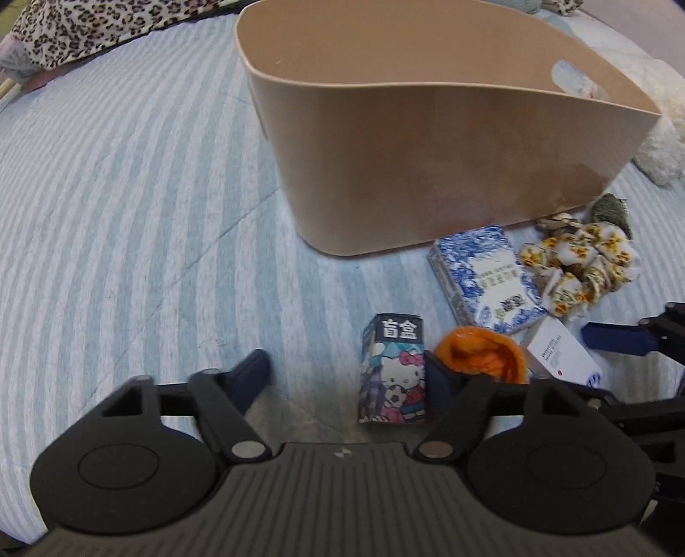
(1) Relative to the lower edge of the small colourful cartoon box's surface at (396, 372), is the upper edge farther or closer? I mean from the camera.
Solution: farther
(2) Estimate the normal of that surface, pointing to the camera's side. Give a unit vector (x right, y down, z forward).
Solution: (0.04, -0.49, -0.87)
